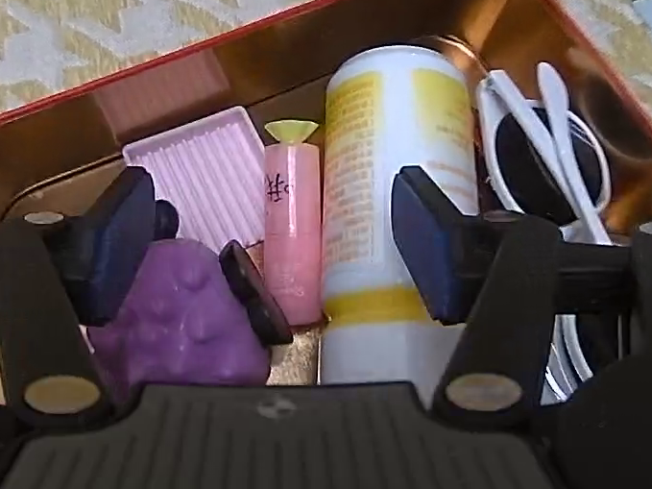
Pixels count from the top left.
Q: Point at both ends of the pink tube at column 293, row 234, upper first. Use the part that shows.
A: column 291, row 142 and column 295, row 325
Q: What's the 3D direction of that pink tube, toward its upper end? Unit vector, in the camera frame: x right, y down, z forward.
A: [-0.04, -0.98, 0.21]
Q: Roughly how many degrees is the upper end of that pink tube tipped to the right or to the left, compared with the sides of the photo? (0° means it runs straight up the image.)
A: Left by 1°.
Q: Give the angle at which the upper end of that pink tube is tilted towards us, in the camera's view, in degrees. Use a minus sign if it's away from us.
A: -13
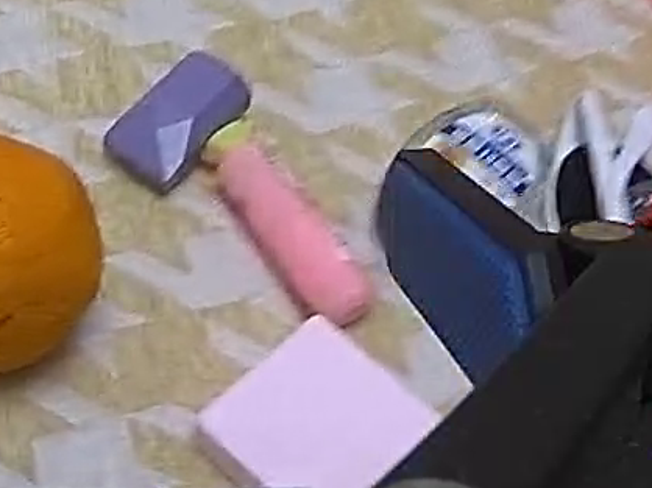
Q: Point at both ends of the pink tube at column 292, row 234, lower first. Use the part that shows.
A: column 356, row 319 and column 227, row 149
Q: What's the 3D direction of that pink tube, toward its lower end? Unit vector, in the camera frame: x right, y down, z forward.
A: [0.58, 0.75, -0.33]
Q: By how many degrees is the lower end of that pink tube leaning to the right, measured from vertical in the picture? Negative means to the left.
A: 37
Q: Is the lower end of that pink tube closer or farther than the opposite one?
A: Closer.
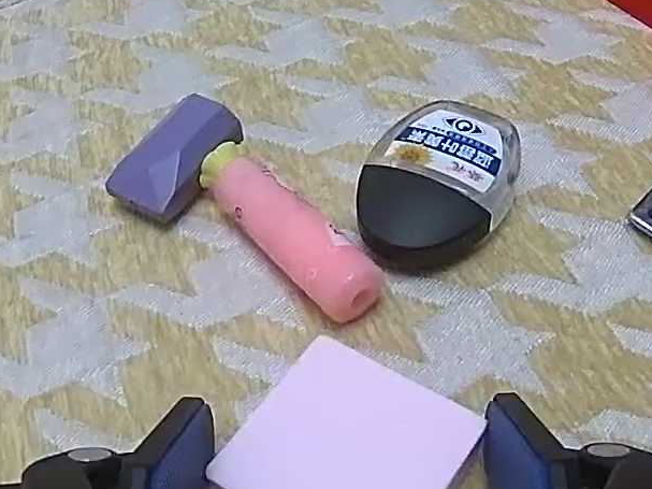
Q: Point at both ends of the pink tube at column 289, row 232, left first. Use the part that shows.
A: column 207, row 155 and column 371, row 309
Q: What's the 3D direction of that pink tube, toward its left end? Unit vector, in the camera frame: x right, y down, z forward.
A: [-0.64, -0.59, 0.49]
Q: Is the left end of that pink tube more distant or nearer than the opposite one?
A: More distant.
